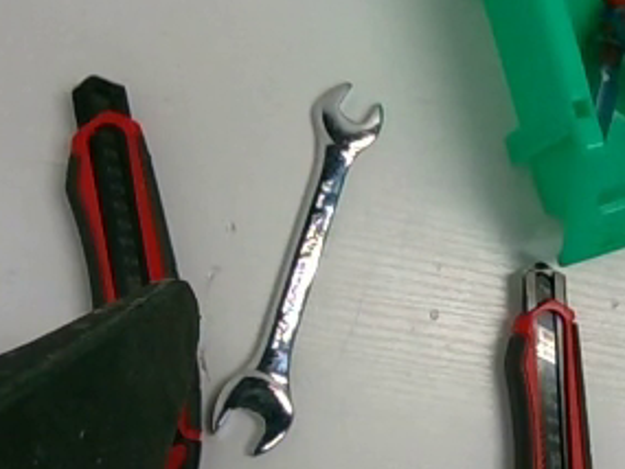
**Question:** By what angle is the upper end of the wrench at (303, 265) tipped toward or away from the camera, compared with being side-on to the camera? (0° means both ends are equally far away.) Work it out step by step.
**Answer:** Ends: upper (360, 87); lower (243, 452)
Axis, lower to upper (right, down, forward): (0.30, -0.94, 0.15)
Result: Away by 7 degrees.

